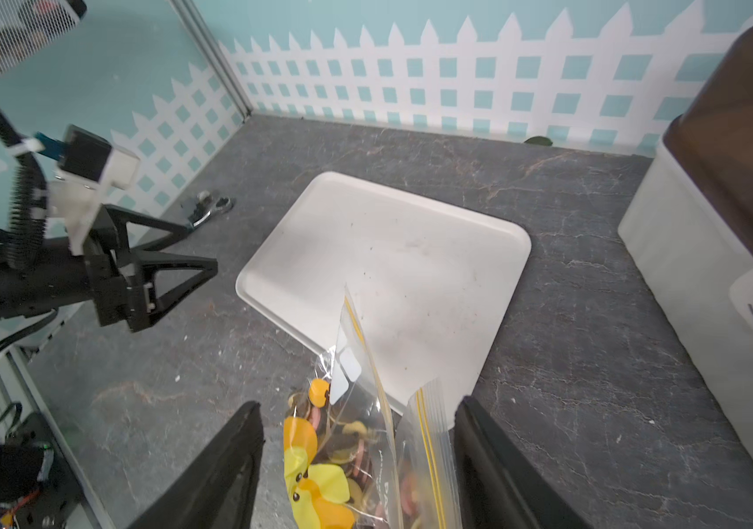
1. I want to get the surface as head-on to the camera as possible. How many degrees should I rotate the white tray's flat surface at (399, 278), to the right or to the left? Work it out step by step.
Normal (right, down, forward): x=-0.22, y=-0.52, z=-0.83
Result: turn it to the right by 11°
